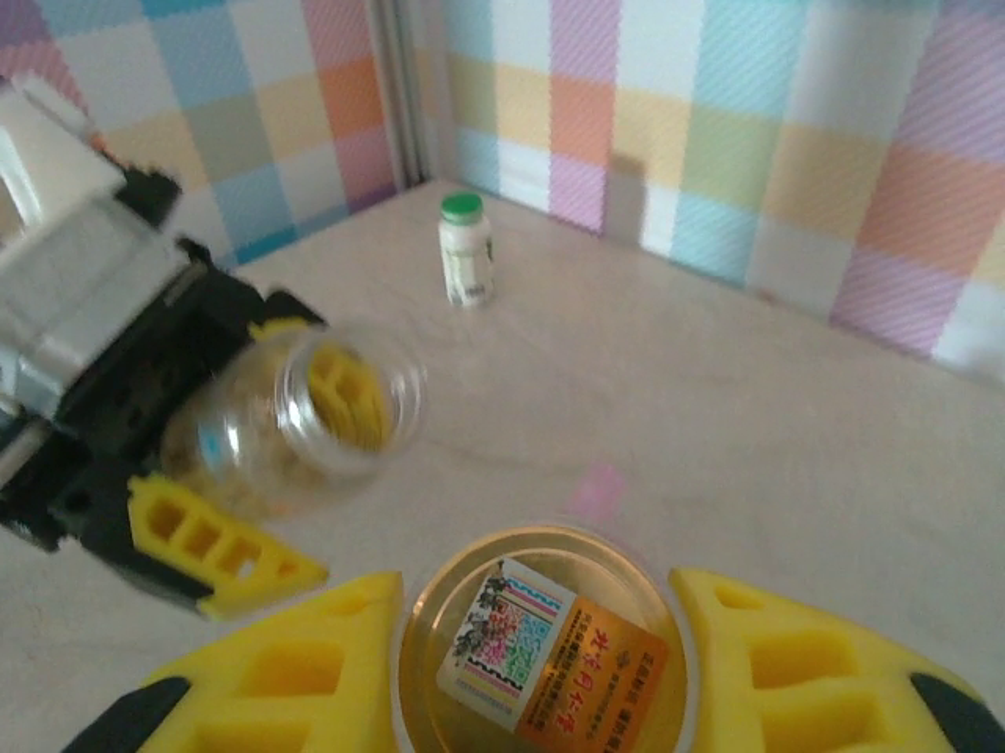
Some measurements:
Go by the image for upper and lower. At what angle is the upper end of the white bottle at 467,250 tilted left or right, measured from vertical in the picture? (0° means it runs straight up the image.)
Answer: 6° left.
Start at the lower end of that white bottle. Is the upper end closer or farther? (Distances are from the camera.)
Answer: Closer.
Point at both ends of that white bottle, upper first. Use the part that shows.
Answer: 461,193 and 473,305
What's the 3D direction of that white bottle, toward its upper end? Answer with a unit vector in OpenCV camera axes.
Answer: [-0.07, -0.79, -0.62]
